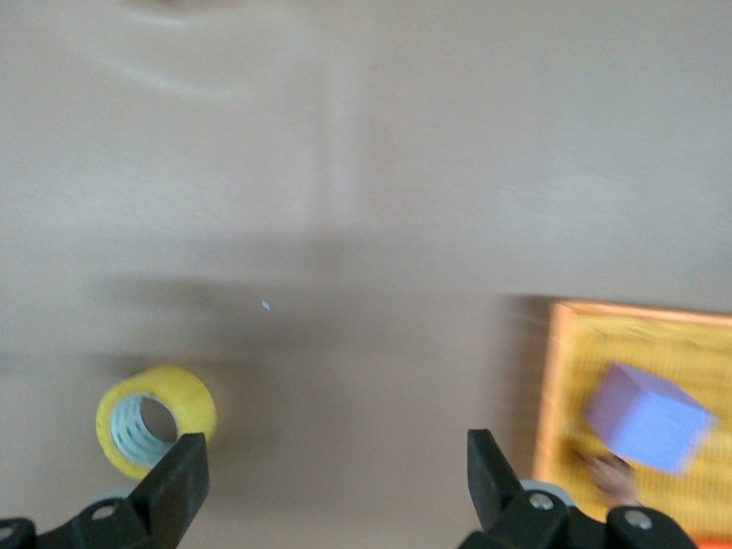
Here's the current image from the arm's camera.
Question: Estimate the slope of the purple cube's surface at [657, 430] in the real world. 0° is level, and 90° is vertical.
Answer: 3°

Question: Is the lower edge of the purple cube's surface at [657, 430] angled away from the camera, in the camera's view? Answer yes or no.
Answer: yes

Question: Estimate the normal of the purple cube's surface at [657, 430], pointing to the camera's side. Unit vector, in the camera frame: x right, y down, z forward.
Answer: (-0.11, 0.14, -0.98)

